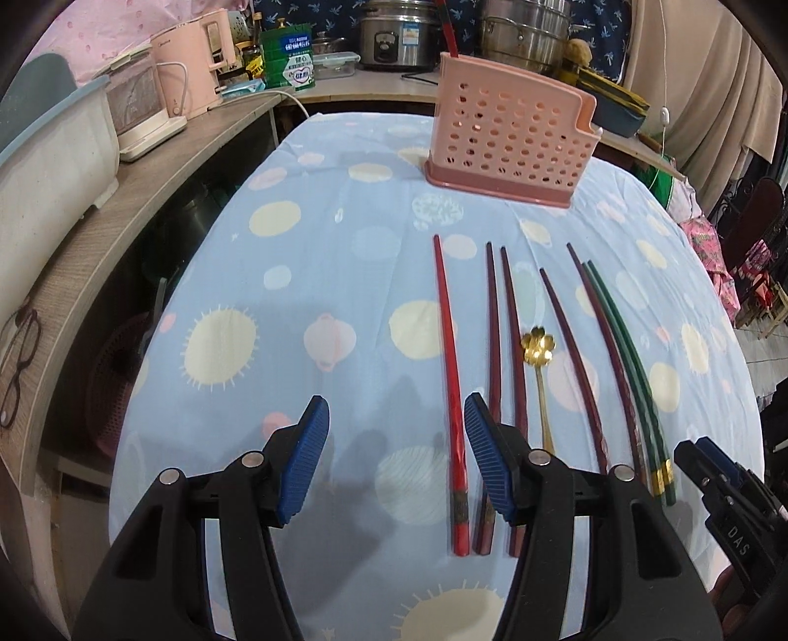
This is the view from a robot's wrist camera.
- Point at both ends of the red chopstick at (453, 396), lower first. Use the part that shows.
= (461, 556) and (435, 234)
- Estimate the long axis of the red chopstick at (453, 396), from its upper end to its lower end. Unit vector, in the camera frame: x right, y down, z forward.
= x=0.00, y=0.84, z=-0.55
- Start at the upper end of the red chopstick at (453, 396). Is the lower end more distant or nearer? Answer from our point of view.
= Nearer.
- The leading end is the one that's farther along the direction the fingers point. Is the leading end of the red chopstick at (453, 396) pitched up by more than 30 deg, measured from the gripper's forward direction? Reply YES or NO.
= YES
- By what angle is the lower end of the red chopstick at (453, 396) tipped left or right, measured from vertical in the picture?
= Right by 5 deg.
